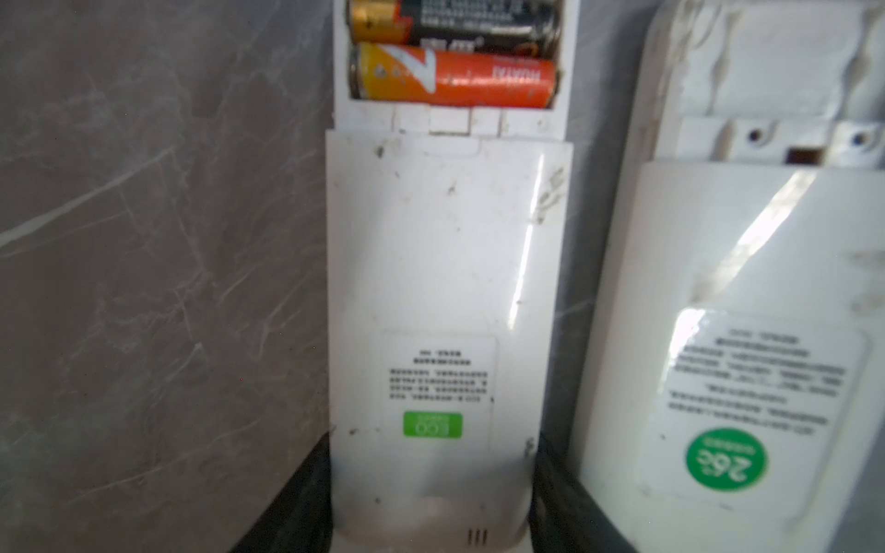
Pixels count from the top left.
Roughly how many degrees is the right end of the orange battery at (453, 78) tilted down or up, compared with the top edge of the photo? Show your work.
Ends: right (555, 90); left (350, 67)
Result: 6° down
